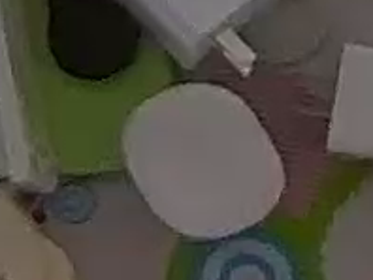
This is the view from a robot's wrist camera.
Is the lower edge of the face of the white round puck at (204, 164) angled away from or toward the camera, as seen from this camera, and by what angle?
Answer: 3 degrees away from the camera
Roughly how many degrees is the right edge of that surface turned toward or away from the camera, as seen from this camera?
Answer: 2 degrees away from the camera
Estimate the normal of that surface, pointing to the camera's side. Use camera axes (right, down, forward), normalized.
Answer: (0.02, 0.02, -1.00)
